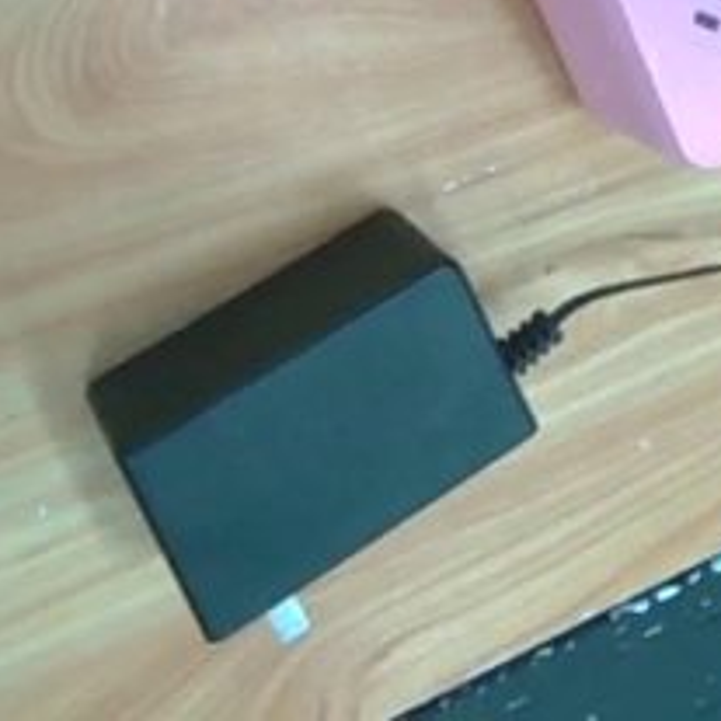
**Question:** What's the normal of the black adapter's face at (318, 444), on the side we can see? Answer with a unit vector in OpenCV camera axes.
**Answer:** (0.37, 0.41, -0.83)

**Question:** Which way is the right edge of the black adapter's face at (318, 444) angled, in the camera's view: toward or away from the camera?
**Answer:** away

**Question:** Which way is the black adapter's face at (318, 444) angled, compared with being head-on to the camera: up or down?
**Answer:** down

